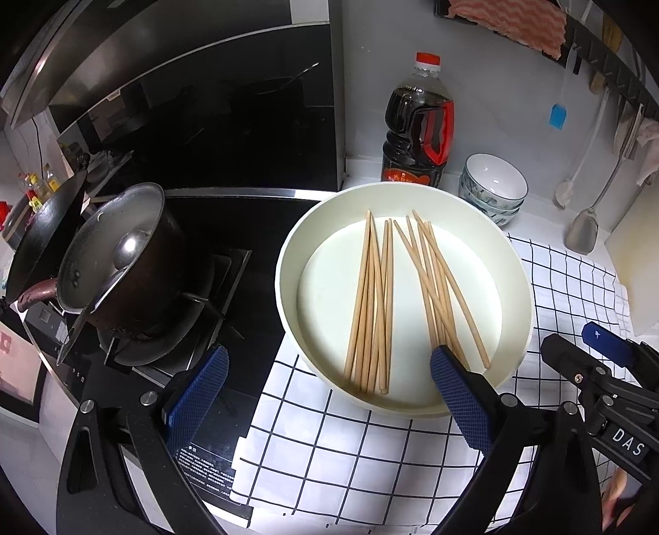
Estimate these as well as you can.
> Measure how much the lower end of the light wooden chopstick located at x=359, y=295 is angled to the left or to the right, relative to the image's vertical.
8 degrees left
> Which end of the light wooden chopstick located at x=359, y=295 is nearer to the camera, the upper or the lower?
lower
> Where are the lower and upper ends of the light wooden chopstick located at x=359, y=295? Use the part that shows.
x=346, y=380 and x=369, y=210
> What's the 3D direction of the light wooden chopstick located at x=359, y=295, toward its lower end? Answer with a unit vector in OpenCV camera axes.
[-0.18, 0.83, -0.53]
